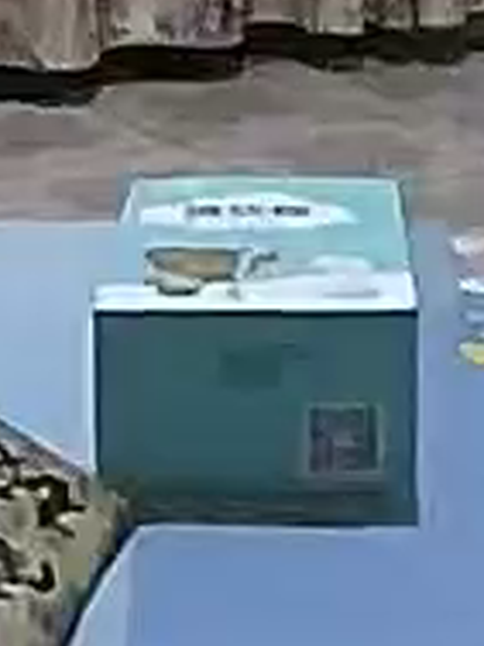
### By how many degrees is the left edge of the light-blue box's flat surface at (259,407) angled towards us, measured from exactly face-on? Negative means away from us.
0

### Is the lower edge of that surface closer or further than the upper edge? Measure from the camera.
further

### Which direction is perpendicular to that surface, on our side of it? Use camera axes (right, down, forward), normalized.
[-0.01, 0.24, -0.97]

